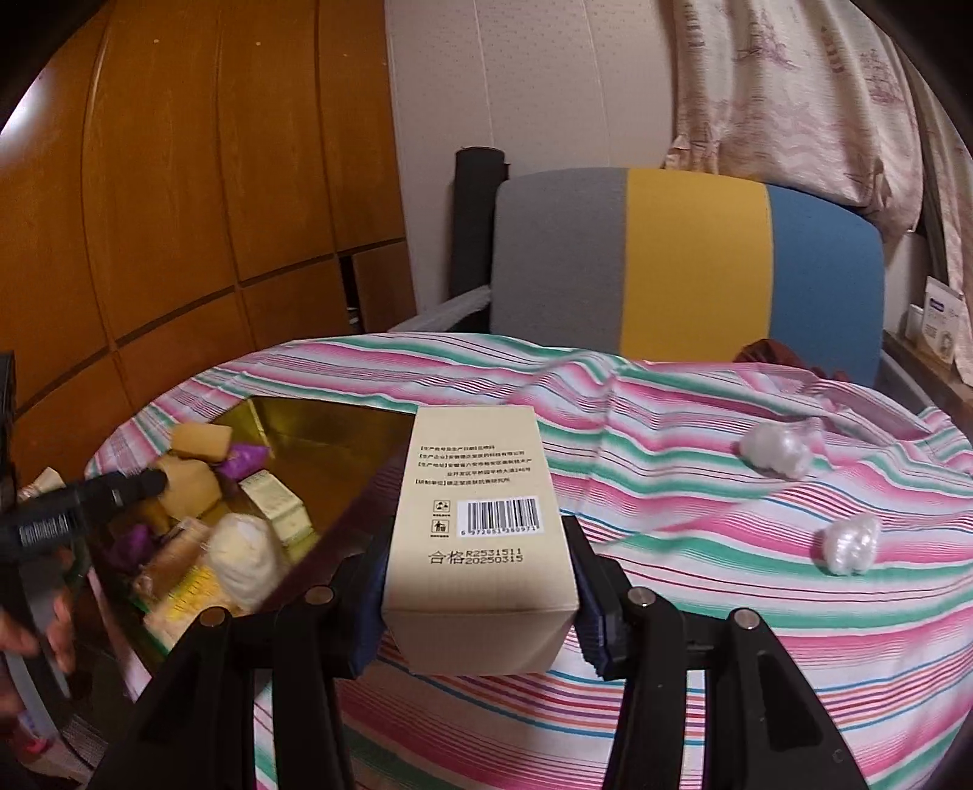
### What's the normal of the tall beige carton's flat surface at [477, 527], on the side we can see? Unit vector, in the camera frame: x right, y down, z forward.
x=0.00, y=-0.86, z=-0.51

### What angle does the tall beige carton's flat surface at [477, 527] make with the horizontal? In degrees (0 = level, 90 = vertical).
6 degrees

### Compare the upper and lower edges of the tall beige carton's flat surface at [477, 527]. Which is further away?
the upper edge

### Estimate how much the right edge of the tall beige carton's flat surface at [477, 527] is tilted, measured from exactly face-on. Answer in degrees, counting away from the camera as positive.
-1

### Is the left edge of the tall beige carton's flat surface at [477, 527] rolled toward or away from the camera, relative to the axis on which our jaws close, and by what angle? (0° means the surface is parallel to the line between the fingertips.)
away from the camera by 1 degree

